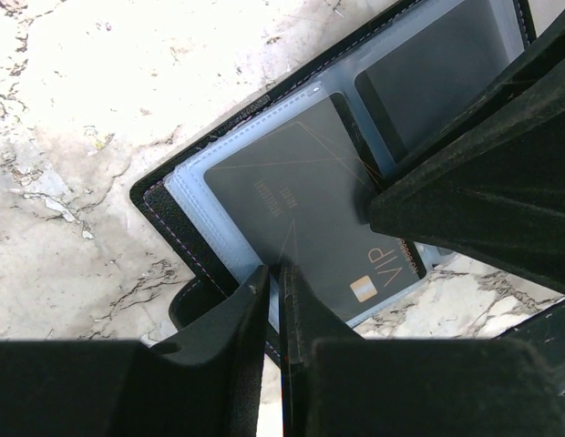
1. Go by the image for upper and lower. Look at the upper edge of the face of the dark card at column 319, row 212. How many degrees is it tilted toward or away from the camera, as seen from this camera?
19 degrees toward
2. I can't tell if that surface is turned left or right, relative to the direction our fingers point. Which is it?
Right
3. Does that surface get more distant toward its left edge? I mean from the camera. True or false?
False
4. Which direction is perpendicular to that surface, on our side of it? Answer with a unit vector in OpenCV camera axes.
[0.19, 0.33, -0.92]
